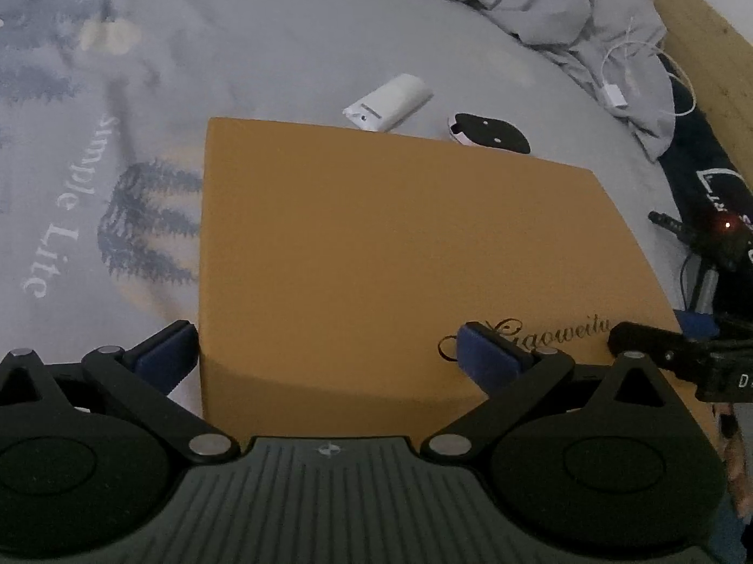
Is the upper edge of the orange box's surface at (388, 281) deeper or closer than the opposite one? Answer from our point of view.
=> Deeper
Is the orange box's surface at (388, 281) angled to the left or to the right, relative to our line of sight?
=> Right
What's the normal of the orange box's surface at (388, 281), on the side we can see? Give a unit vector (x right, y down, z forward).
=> [0.34, -0.50, -0.80]
